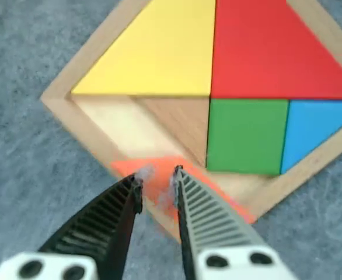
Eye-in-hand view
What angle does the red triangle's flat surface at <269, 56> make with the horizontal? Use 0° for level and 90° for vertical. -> 2°
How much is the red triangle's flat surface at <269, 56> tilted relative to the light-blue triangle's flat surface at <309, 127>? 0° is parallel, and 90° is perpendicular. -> 3°
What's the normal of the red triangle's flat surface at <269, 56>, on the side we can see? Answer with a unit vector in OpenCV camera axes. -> [-0.06, 0.23, -0.97]
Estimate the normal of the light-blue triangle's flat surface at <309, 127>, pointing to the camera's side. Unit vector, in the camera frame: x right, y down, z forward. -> [-0.11, 0.21, -0.97]
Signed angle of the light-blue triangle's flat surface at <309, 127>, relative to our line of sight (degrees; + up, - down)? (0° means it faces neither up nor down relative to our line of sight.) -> -11
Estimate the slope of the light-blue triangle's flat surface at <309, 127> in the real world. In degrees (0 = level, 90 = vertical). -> 4°
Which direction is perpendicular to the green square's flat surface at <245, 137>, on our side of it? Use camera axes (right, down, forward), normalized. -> [-0.07, 0.25, -0.97]
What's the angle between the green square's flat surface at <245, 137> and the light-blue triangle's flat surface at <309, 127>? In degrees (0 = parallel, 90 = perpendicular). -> 3°
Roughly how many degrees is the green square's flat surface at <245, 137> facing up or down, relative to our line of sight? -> 14° down
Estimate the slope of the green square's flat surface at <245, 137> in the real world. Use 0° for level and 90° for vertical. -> 3°
